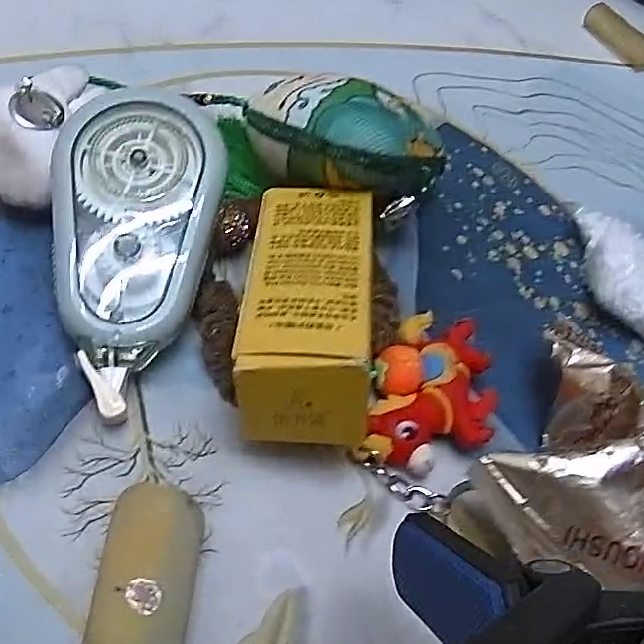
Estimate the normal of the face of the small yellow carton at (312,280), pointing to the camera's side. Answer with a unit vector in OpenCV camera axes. x=-0.04, y=-0.74, z=-0.67
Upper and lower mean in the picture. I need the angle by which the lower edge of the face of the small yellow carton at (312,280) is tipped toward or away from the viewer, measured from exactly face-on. 51 degrees toward
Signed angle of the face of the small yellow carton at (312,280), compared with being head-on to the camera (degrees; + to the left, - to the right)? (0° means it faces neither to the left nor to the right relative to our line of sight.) 4
